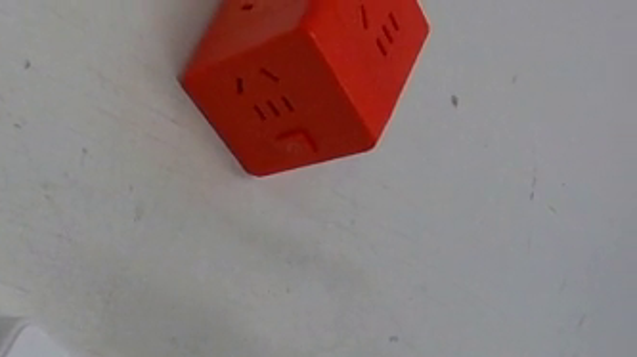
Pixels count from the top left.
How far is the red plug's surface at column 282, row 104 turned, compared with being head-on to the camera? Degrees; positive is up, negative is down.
-44

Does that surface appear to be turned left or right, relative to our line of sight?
left

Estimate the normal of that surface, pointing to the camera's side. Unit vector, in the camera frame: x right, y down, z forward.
x=-0.31, y=0.70, z=-0.64

